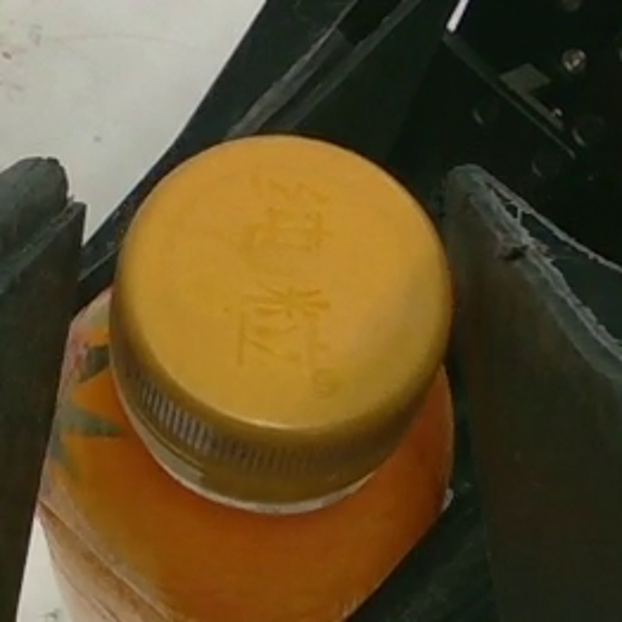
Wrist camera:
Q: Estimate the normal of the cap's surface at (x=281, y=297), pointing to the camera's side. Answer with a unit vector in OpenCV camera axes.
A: x=0.15, y=-0.39, z=-0.91
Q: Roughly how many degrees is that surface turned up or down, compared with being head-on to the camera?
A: Up by 24 degrees.
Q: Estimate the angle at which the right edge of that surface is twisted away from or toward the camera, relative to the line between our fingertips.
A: Away from the camera by 8 degrees.
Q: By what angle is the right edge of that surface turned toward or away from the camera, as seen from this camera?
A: Away from the camera by 8 degrees.
